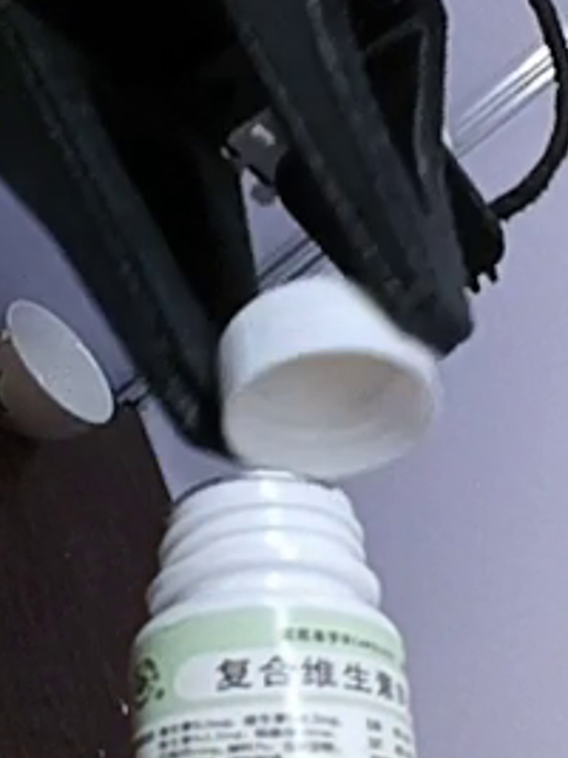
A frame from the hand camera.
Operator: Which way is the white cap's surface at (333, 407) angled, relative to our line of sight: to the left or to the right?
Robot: to the right
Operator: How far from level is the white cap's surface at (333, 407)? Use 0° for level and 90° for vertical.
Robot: 77 deg
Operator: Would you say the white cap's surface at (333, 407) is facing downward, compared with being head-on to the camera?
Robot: yes
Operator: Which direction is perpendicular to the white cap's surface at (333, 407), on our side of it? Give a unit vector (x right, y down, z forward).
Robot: (0.08, 0.74, -0.67)
